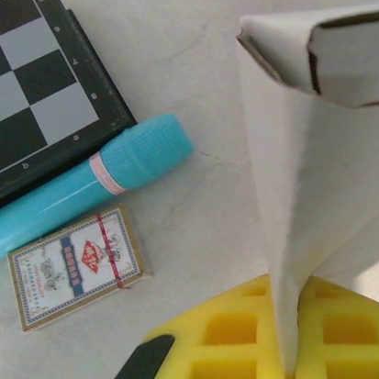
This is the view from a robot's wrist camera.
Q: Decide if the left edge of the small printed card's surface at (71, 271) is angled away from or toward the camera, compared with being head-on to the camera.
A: away
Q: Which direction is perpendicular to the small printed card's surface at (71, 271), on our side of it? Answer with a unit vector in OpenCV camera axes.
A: x=-0.26, y=-0.27, z=-0.93
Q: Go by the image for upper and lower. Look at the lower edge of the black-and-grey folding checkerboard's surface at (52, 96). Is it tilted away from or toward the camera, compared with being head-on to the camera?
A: toward
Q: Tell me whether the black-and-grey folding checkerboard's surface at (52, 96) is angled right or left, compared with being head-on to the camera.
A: left
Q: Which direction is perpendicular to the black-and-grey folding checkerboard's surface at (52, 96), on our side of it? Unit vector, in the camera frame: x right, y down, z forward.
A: x=-0.25, y=-0.27, z=-0.93
